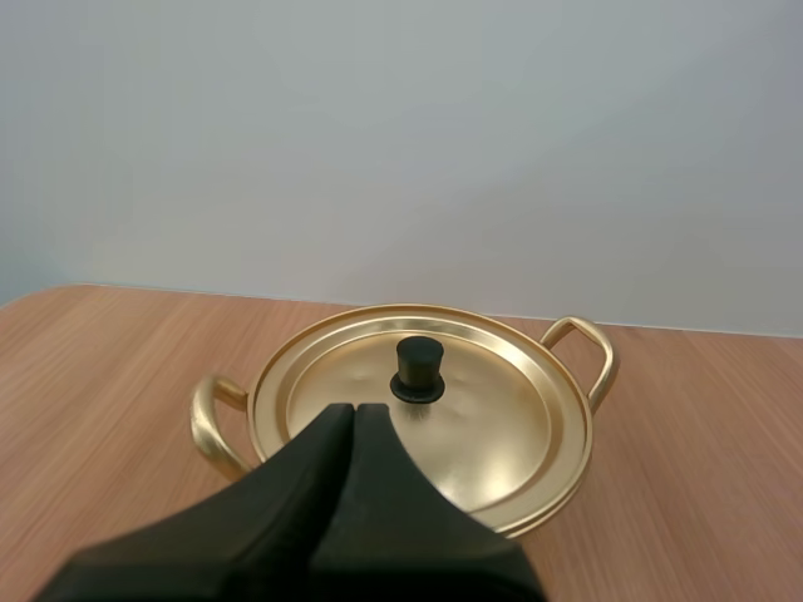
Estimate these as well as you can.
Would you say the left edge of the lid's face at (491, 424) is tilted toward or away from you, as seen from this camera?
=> Toward me
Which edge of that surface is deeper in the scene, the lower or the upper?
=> The upper edge
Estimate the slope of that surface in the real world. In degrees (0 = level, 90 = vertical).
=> 7°
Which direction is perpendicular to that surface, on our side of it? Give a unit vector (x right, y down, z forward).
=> [0.17, -0.87, -0.47]
